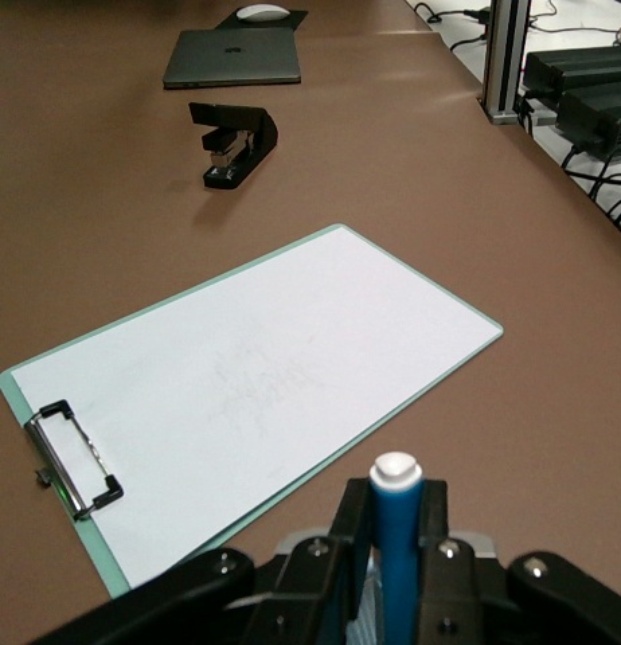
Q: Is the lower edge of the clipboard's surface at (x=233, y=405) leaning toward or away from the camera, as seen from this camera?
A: Toward.
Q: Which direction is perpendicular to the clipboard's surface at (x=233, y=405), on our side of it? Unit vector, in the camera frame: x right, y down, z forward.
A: x=-0.11, y=-0.75, z=-0.66
